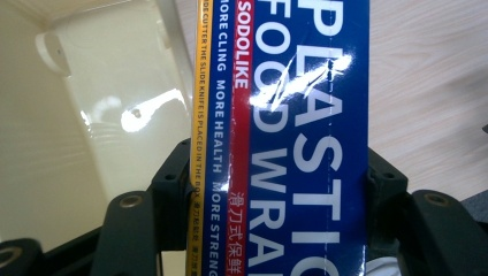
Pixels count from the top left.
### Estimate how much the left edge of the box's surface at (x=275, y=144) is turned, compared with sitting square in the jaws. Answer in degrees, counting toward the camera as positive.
1

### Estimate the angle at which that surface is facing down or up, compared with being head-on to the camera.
2° up

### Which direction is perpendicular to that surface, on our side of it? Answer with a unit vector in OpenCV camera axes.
x=0.02, y=-0.05, z=-1.00

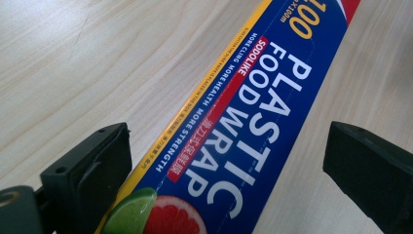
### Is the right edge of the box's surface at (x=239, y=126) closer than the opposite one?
no

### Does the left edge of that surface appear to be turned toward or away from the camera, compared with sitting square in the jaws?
toward

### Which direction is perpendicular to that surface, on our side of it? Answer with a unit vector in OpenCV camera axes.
x=0.16, y=-0.31, z=-0.94

